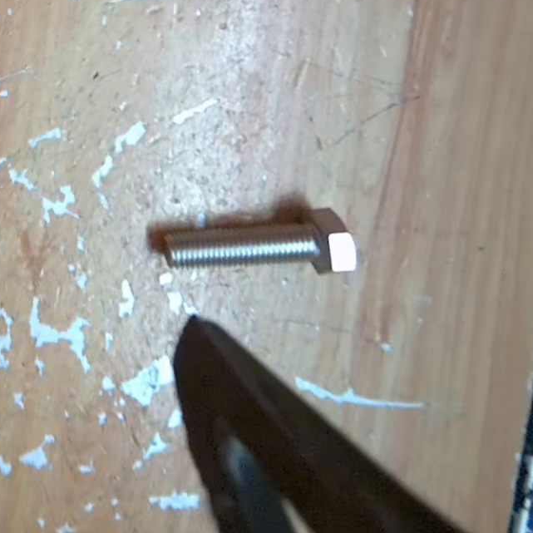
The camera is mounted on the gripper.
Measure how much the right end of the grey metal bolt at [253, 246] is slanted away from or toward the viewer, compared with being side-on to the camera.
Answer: 19 degrees away.
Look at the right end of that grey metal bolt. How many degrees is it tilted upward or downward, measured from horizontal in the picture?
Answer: 3 degrees up.
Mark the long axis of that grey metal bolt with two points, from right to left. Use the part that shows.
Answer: [354, 240] and [164, 250]
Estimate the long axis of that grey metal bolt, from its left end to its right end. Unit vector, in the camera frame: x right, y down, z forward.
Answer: x=0.93, y=-0.14, z=0.34
